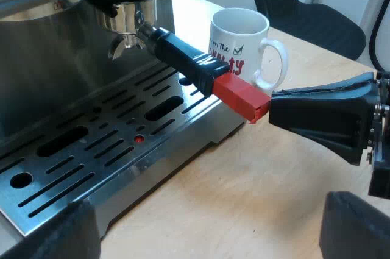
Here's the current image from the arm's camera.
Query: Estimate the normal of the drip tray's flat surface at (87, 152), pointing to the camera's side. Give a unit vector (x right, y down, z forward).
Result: x=0.05, y=-0.74, z=-0.67
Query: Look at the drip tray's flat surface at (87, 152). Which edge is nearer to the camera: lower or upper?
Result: lower
